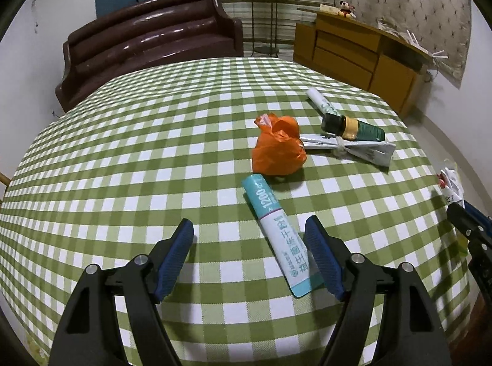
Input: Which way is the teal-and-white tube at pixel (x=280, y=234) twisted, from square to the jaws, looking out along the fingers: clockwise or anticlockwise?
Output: Anticlockwise.
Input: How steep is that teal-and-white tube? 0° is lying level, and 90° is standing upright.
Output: 10 degrees.
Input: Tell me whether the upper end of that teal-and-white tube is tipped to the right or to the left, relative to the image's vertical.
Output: Left.
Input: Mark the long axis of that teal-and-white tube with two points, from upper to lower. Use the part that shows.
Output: (x=250, y=175) and (x=309, y=292)
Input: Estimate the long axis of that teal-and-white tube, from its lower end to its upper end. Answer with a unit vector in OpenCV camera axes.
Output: (-0.40, -0.83, 0.38)
